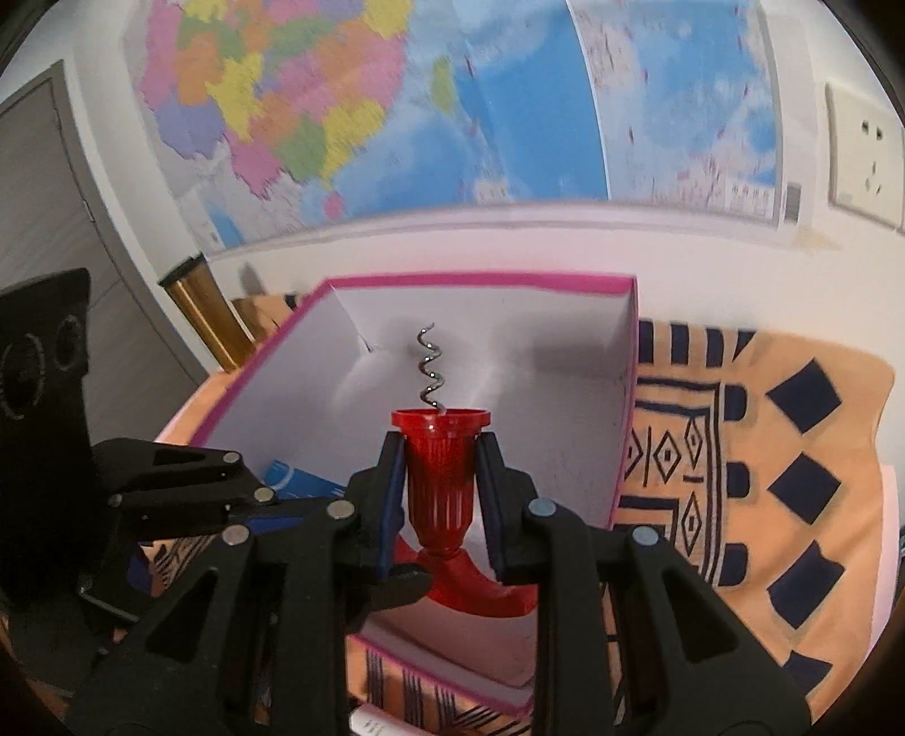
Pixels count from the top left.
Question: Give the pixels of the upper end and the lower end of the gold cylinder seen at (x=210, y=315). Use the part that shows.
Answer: (x=181, y=262) and (x=242, y=365)

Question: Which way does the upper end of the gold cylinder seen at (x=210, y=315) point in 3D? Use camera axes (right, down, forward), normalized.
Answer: [-0.17, -0.72, -0.68]

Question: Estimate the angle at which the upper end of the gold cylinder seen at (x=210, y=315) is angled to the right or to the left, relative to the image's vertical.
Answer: 31° left

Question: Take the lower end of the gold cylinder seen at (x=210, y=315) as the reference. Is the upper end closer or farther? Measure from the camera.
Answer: Closer

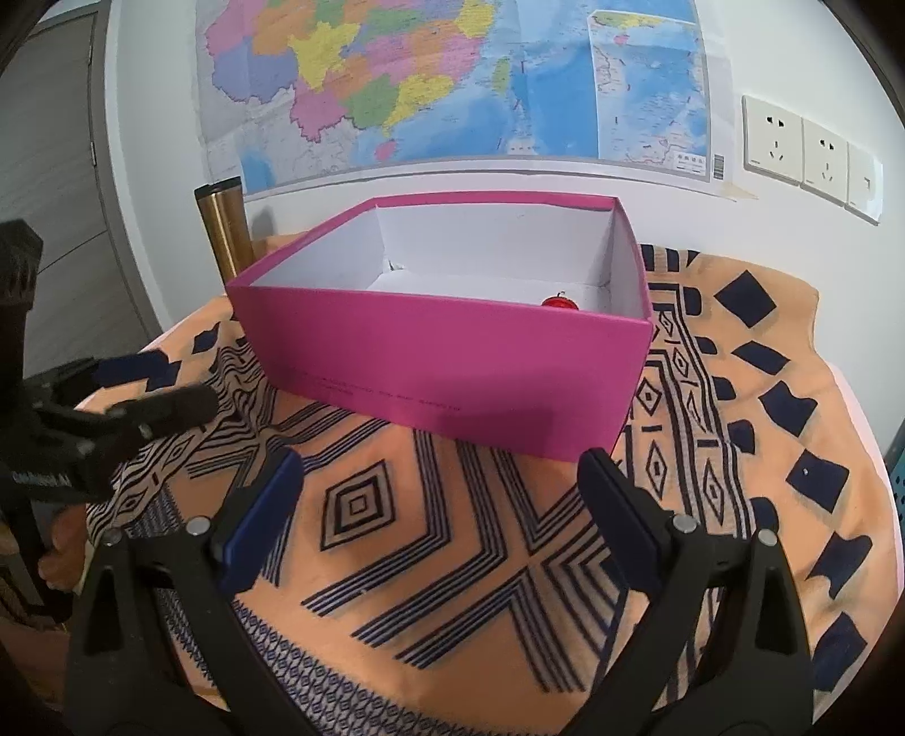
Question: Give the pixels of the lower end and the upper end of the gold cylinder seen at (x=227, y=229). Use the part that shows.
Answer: (x=240, y=278) and (x=217, y=181)

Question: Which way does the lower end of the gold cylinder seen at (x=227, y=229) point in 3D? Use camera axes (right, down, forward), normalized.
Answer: [0.01, 0.78, 0.63]

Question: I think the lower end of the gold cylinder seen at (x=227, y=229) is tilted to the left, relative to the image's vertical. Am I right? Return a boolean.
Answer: False

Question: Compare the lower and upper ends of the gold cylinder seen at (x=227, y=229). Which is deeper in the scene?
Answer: Lower

